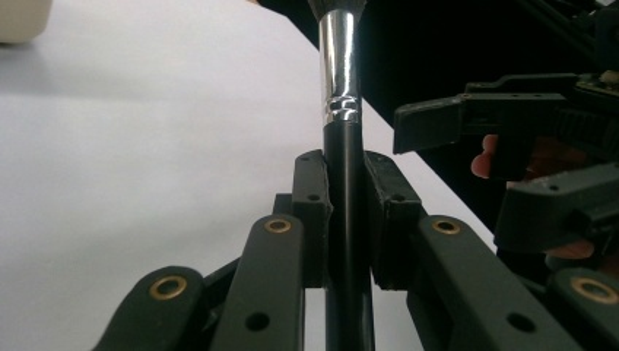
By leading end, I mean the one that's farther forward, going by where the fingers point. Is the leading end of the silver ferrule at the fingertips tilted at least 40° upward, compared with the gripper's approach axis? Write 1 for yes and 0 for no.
1
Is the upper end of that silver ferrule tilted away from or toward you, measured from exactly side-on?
Away
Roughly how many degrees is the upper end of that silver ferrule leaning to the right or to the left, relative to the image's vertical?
Left by 4°
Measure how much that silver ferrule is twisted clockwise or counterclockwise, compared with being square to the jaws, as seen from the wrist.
CCW by 2°
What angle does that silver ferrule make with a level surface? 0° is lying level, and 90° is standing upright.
25°
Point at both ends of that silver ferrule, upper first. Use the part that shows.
(336, 10) and (344, 123)
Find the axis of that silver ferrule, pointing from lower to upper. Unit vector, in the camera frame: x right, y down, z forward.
x=-0.03, y=-0.95, z=0.31
